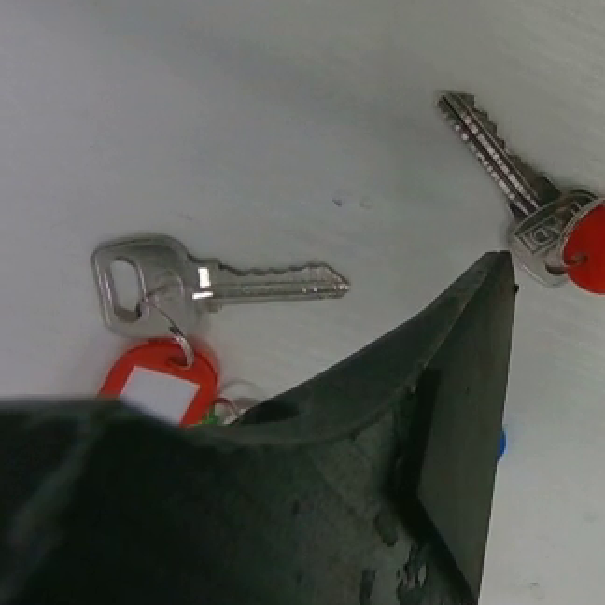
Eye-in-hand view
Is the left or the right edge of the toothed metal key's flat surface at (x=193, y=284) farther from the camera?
left
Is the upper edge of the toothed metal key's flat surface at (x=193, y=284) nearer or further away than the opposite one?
nearer
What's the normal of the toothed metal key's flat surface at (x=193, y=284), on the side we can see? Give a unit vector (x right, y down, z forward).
x=-0.21, y=0.45, z=-0.87
